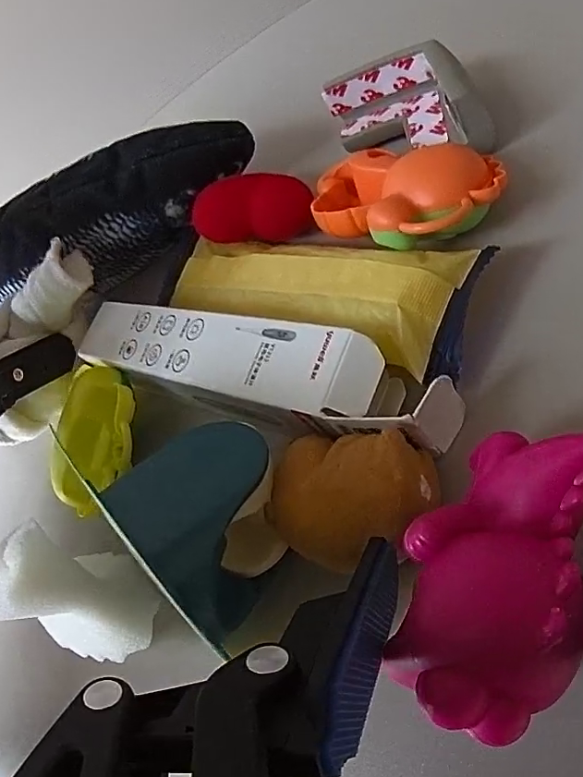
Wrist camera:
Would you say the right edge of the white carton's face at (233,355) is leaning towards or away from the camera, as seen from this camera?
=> towards
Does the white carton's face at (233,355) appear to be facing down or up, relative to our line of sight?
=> up
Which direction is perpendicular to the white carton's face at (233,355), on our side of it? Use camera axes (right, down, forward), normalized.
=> x=-0.55, y=-0.40, z=-0.73
